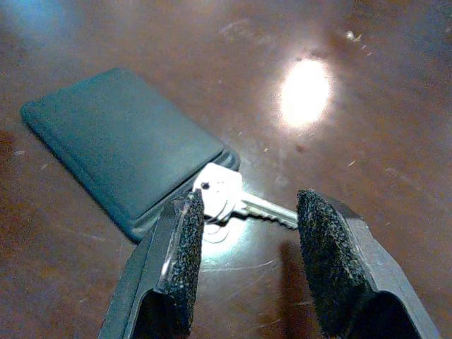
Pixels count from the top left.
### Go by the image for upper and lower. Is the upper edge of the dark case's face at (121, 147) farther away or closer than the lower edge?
farther away

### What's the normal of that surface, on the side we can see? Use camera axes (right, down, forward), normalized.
[0.11, -0.61, -0.78]

